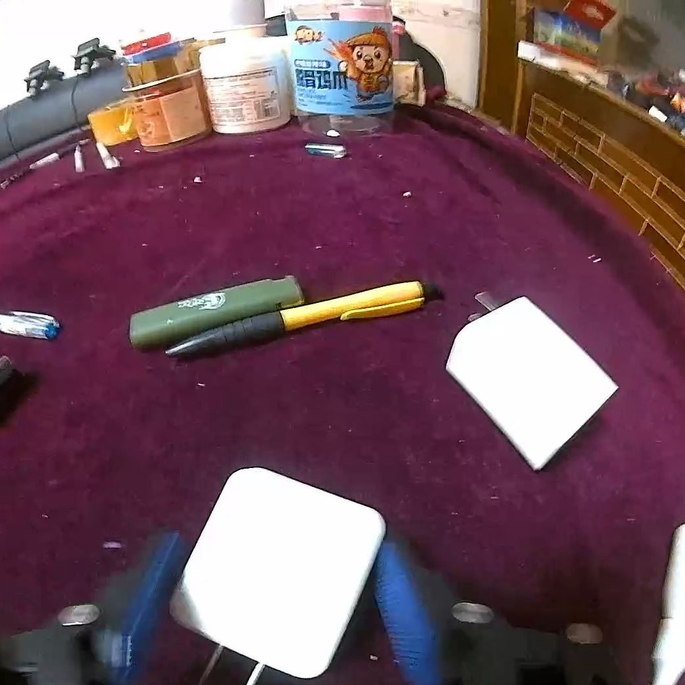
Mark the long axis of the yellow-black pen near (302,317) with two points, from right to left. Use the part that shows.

(439,290) and (166,354)

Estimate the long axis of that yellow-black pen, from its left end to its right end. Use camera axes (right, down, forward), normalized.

(0.94, -0.23, 0.25)

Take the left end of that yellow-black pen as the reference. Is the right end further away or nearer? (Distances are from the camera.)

Further away

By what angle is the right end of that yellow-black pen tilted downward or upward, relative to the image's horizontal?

13° up

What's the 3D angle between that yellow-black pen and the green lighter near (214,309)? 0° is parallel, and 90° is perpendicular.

2°

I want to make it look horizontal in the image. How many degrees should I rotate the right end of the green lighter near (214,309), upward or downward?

Turn it 17° down

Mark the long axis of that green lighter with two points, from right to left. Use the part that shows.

(300,284) and (129,338)

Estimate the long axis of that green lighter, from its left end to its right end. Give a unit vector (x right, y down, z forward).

(0.93, -0.27, 0.25)

